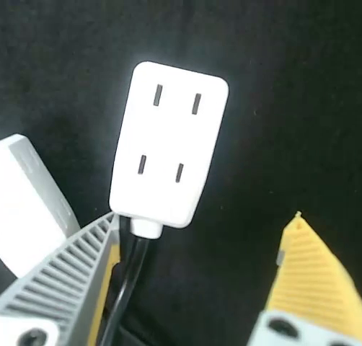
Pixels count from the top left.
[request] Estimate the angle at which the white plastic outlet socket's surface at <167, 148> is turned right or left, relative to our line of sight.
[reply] right by 2 deg
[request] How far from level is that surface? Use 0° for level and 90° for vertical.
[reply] 1 deg
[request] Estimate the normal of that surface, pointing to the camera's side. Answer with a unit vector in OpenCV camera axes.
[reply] [0.08, 0.21, -0.98]
